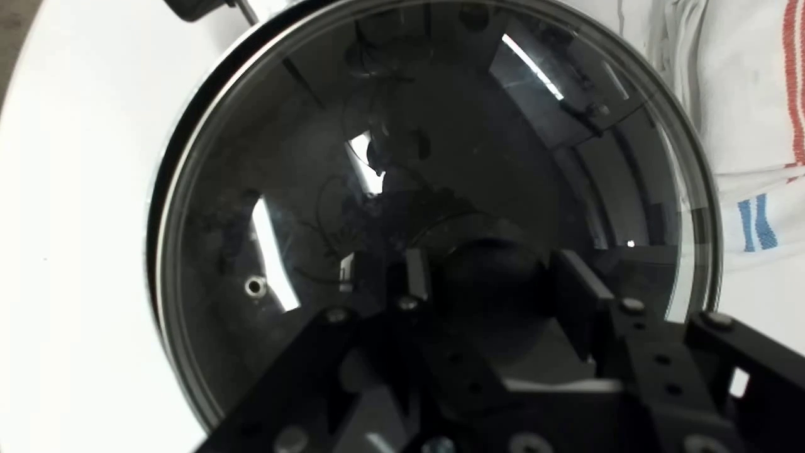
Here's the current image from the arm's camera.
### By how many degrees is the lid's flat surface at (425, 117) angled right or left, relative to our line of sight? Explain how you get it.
Normal (right, down, forward): x=0.09, y=0.05, z=-0.99
Result: 8° right

